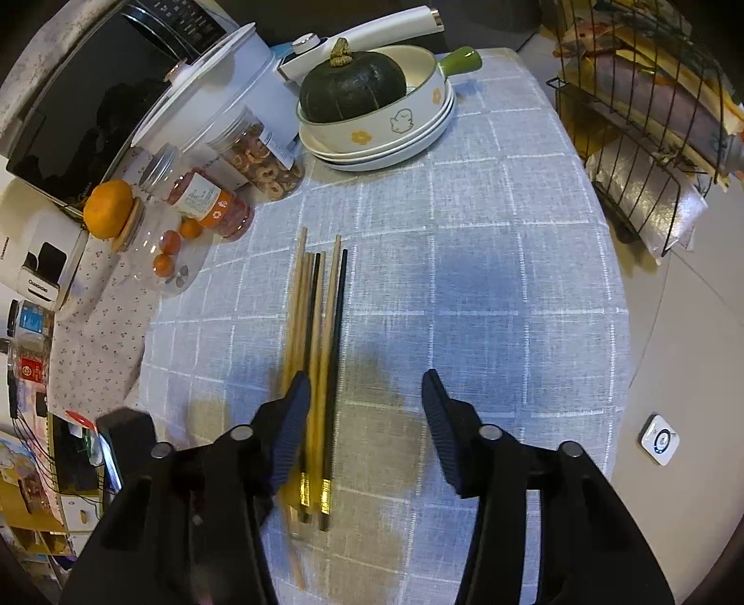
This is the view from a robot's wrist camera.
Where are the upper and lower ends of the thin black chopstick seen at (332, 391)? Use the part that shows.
(345, 249) and (324, 531)
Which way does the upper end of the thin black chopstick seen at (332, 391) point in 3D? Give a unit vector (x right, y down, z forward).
(0.06, -0.96, 0.28)
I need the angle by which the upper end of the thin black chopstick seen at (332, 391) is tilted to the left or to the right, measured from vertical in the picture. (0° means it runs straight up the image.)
4° to the right
